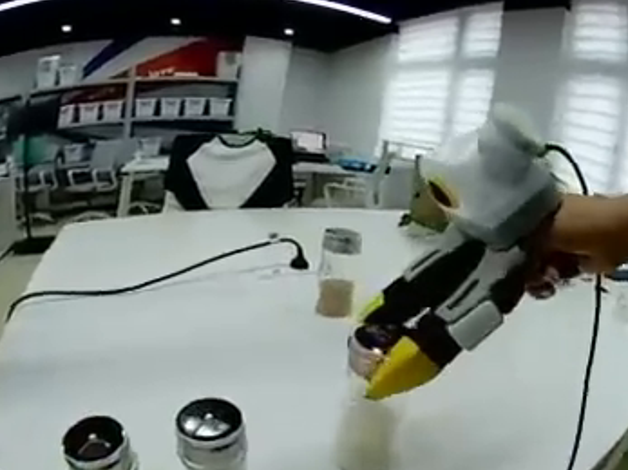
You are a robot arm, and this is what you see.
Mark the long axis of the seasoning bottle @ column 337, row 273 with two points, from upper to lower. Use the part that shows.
column 343, row 229 and column 331, row 317
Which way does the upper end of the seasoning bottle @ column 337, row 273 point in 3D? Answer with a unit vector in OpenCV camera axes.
[0.10, -0.96, -0.26]
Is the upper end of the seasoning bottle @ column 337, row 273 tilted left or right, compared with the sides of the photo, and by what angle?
8 deg right
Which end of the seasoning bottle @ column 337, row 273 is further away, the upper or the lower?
The lower end
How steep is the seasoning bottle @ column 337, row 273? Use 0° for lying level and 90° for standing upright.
90 deg
